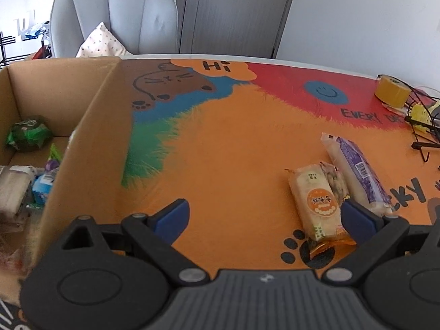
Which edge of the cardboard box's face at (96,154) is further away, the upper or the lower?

Upper

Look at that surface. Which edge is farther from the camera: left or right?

Right

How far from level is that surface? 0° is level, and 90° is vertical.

81°

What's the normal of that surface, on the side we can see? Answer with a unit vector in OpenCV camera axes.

x=0.99, y=-0.10, z=0.04

